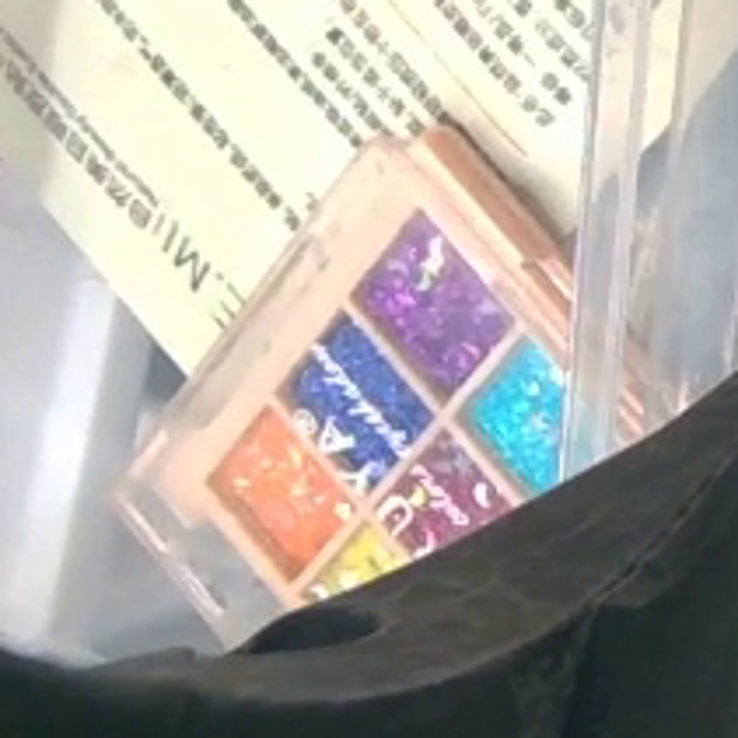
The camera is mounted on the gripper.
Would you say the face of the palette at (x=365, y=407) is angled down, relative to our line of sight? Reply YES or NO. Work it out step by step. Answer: Normal (right, down, forward): x=-0.67, y=0.26, z=-0.70
Result: YES
